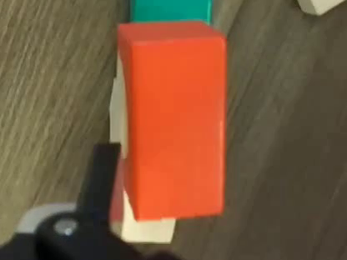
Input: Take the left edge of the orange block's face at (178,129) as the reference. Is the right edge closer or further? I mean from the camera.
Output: further
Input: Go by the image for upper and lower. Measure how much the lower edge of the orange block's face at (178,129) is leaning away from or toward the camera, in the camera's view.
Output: away from the camera by 16 deg
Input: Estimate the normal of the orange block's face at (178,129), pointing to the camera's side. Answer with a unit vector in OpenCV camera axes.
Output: [0.23, 0.27, -0.93]
